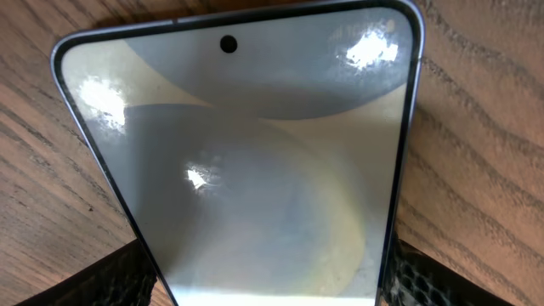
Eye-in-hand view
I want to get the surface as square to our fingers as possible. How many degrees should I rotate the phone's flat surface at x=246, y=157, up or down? Turn it up by 1 deg.
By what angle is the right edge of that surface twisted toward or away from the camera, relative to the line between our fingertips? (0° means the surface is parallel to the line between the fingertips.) Toward by 2 deg.
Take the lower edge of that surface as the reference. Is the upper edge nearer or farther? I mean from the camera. Nearer.
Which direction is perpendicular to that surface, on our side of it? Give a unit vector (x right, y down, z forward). (-0.05, 0.45, -0.89)
